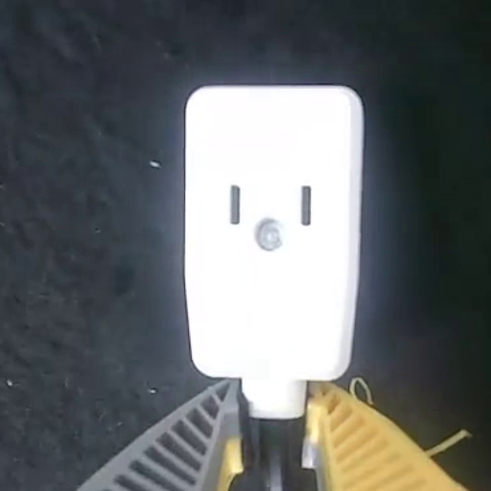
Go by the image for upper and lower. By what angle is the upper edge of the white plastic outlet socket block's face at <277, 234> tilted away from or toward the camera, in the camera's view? 3 deg toward the camera
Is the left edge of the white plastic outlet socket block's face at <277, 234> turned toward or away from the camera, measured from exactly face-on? Away from the camera
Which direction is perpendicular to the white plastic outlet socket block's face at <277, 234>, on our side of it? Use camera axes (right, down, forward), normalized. [-0.19, 0.07, -0.98]
